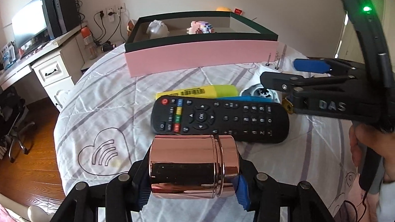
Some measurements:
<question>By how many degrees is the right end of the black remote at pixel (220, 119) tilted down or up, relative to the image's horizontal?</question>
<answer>down by 5°</answer>
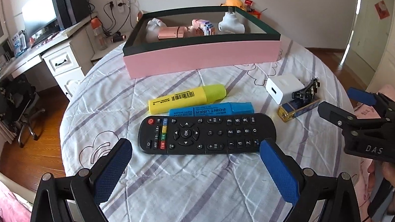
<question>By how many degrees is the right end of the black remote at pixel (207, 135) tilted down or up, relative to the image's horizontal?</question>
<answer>up by 2°</answer>
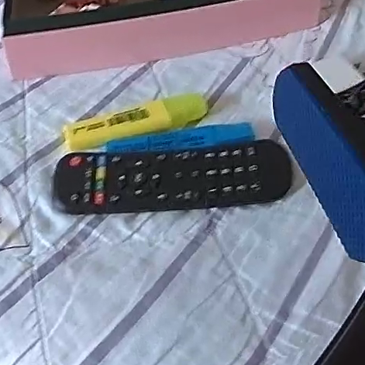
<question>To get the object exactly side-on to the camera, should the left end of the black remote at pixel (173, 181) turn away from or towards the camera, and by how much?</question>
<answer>turn it away from the camera by 2°</answer>
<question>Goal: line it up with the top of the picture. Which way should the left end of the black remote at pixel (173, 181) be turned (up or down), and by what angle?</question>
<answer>turn it up by 4°</answer>
